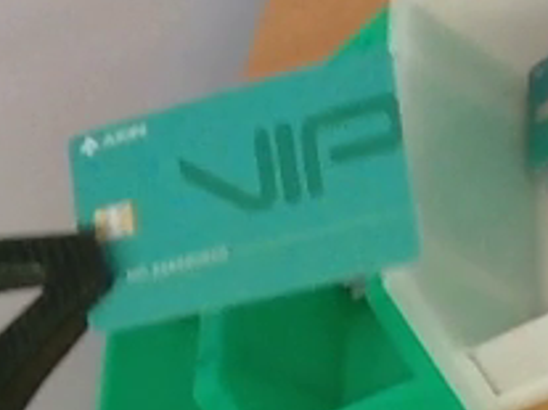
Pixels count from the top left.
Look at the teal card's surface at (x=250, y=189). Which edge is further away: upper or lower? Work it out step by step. Normal (right, down, forward): (-0.22, -0.27, -0.94)
Result: upper
